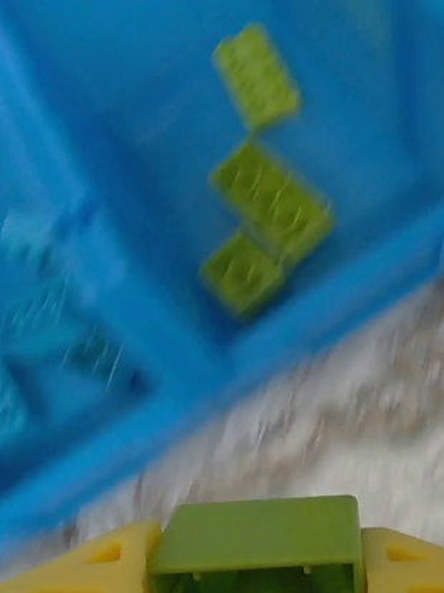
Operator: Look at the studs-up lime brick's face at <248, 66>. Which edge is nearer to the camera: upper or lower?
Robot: Lower
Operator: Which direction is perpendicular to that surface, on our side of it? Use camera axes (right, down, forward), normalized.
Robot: x=-0.41, y=-0.27, z=-0.87
